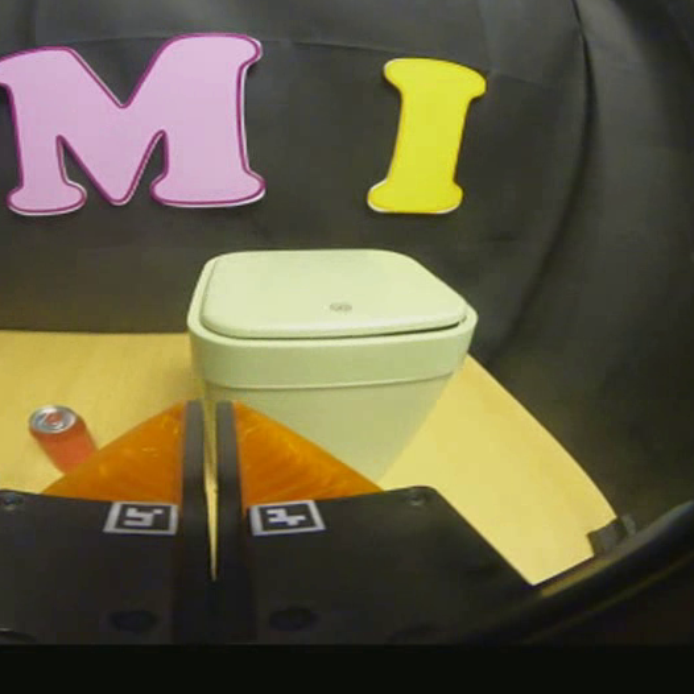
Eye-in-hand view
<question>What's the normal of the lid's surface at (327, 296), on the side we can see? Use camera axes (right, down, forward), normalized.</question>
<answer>(0.11, -0.84, -0.54)</answer>
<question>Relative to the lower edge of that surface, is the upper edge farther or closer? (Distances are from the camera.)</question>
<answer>farther</answer>
